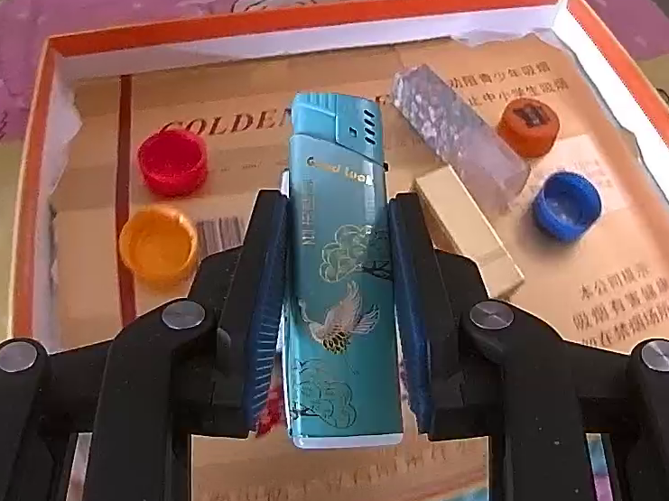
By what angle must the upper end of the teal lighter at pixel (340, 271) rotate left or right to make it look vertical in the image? 0°.
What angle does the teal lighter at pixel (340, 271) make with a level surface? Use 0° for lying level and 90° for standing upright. 11°.
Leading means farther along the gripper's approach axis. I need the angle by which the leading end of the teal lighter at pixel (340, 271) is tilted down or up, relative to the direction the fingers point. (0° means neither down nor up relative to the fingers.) 39° up.
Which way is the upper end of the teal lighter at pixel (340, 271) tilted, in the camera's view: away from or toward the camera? Away from the camera.
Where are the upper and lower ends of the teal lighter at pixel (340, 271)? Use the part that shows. (338, 92) and (341, 447)
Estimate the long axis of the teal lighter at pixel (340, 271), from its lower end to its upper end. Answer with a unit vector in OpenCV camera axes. x=0.00, y=-0.96, z=0.29
